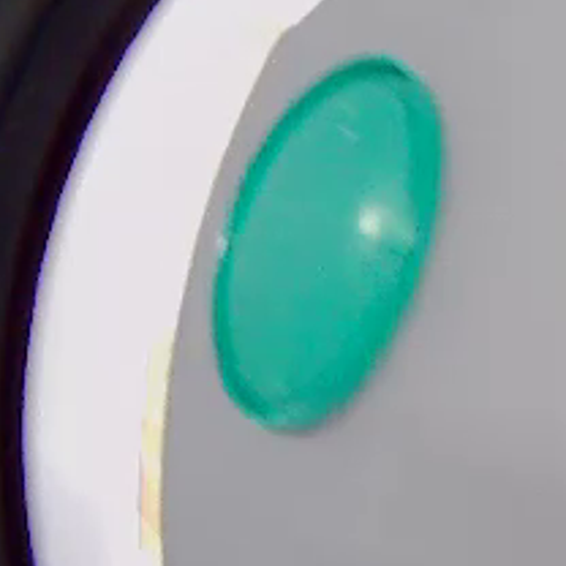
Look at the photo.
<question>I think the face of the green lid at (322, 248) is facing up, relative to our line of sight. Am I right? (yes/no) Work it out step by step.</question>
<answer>Normal (right, down, forward): (-0.77, -0.19, -0.61)
Result: yes</answer>
